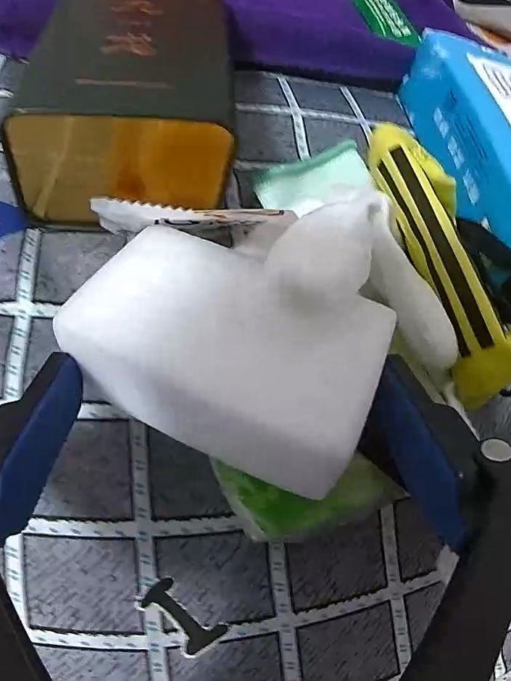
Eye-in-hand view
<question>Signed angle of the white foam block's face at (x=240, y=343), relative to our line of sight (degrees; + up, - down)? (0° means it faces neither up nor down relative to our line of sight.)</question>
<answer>30</answer>
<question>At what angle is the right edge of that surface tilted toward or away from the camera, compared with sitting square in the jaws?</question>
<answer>1 degree away.</answer>
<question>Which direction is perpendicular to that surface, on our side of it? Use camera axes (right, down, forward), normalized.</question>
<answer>x=0.08, y=-0.50, z=-0.86</answer>
